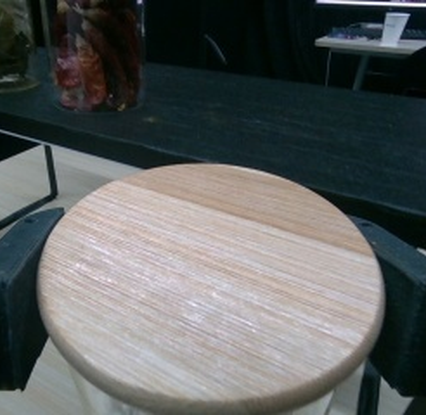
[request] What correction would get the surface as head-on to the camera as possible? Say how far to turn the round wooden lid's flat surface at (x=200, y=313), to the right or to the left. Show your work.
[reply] Normal (right, down, forward): x=0.06, y=-0.80, z=-0.60
Result: turn it left by 3°
